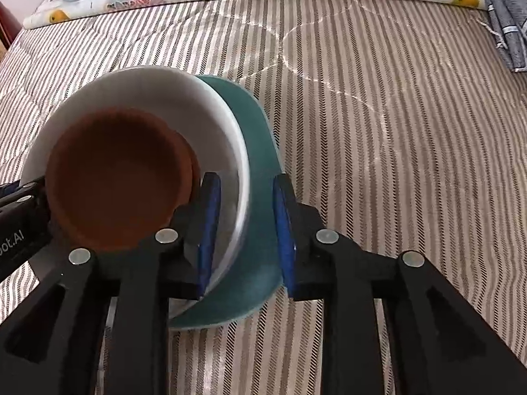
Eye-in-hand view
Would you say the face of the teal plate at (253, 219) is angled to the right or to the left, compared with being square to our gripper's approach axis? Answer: left
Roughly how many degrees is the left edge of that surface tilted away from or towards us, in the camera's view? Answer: away by 11 degrees
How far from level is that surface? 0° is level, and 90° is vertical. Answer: 6 degrees
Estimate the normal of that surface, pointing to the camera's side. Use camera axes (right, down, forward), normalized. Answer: [-0.16, -0.19, -0.97]
